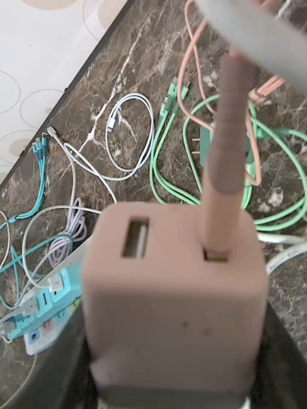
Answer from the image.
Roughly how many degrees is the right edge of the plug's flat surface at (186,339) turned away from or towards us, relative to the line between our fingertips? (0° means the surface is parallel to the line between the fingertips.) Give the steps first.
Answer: Normal (right, down, forward): (-0.10, 0.55, -0.83)
Line between the fingertips: (1.00, 0.00, -0.06)
Result: Towards us by 3°.
